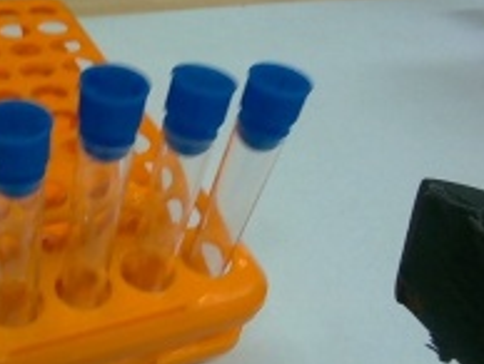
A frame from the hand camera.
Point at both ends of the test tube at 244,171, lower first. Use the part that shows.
204,272 and 286,66
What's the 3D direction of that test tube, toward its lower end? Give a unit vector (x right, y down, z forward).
[-0.28, 0.71, 0.64]
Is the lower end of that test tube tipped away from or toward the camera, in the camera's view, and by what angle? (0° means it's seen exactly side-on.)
Away by 41°
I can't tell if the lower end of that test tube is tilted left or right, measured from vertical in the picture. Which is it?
Left
